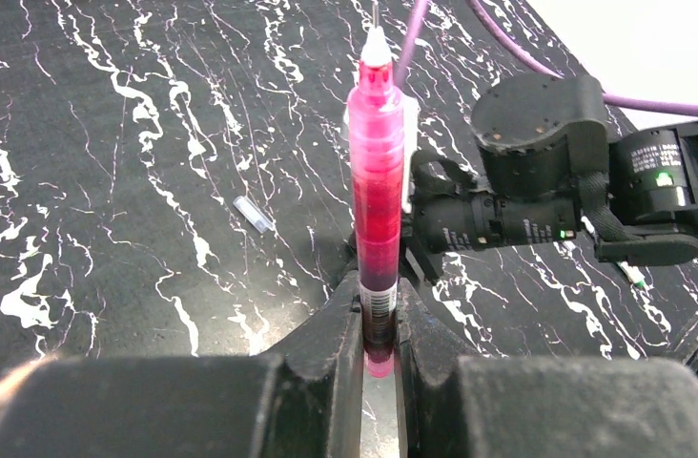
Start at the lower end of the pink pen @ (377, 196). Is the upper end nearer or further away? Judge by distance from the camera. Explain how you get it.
Ends: upper (375, 2); lower (379, 376)
Axis, lower to upper (right, down, forward): (-0.06, -0.69, -0.72)
Result: nearer
